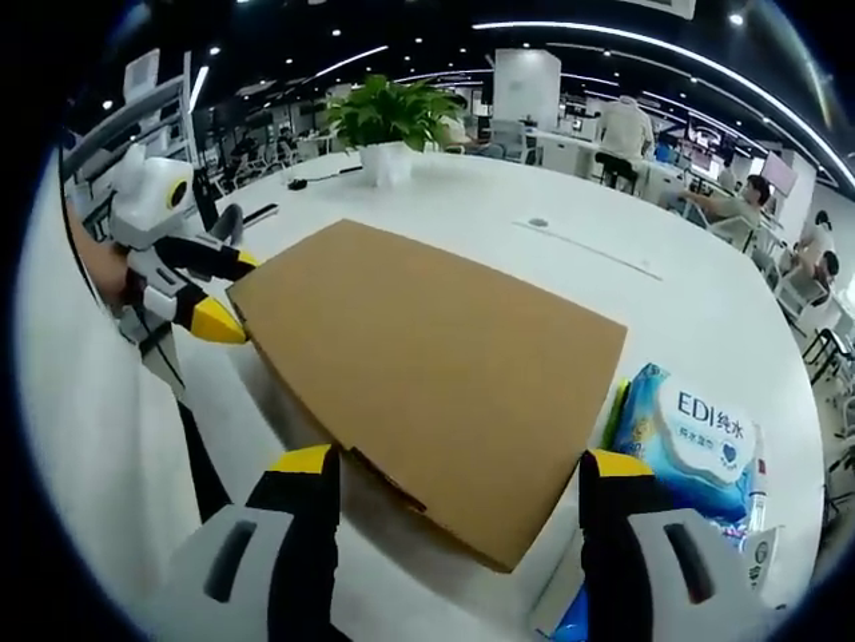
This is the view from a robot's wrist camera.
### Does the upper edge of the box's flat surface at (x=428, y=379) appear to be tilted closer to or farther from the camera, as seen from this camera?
Farther.

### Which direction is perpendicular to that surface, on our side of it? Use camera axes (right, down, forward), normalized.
(-0.08, -0.73, -0.68)

